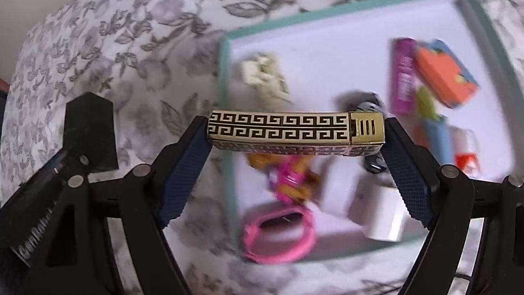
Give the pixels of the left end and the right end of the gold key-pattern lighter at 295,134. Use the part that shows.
206,129 and 384,133
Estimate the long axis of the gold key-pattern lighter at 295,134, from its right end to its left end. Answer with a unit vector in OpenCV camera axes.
[-0.98, -0.05, 0.21]
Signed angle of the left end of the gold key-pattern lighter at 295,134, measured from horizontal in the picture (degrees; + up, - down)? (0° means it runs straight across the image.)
1
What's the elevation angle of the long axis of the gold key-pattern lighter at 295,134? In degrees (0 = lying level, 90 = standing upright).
5 degrees
